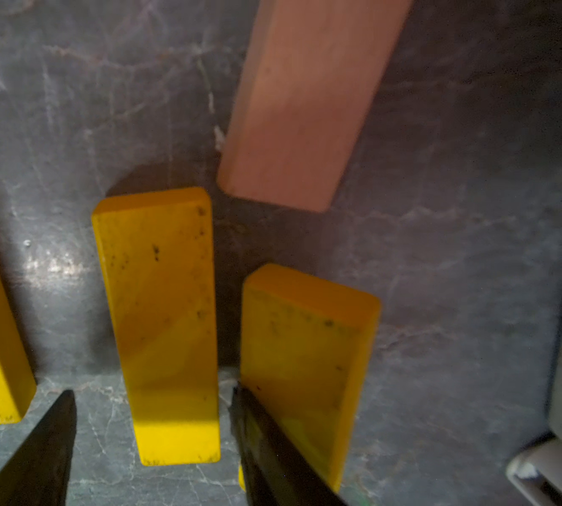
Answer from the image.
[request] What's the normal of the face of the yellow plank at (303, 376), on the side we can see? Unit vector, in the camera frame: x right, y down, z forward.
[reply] x=-0.44, y=0.30, z=-0.85
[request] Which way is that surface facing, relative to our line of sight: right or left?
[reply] Left
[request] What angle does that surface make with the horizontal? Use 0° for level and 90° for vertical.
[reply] 48°
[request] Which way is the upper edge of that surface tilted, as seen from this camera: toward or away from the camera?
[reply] Toward the camera
